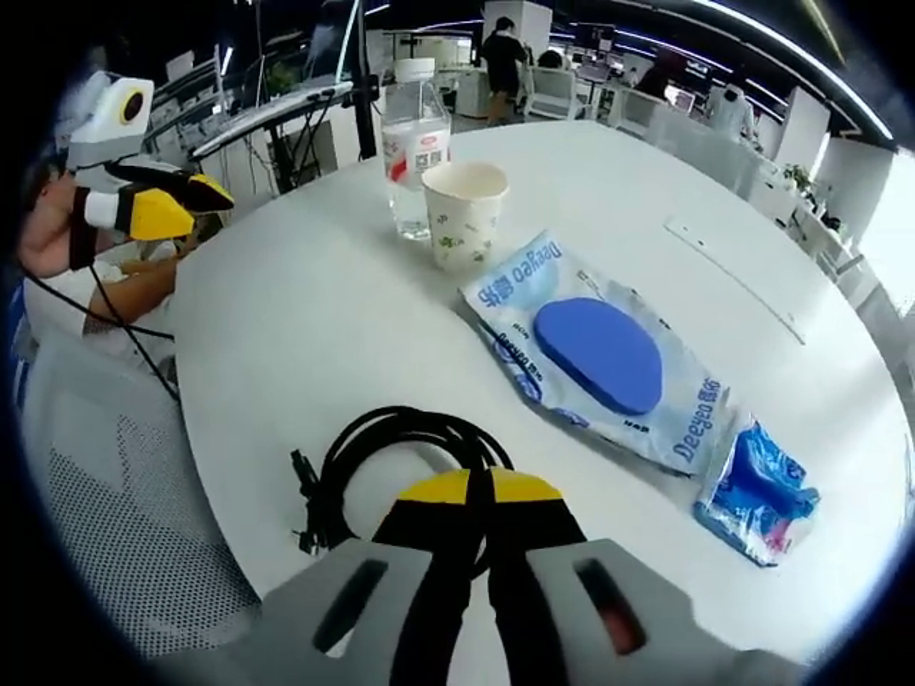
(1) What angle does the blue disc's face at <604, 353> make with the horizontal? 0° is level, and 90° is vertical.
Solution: 2°
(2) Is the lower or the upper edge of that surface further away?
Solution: The upper edge
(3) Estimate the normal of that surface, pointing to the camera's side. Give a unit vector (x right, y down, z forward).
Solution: [-0.04, -0.56, -0.83]
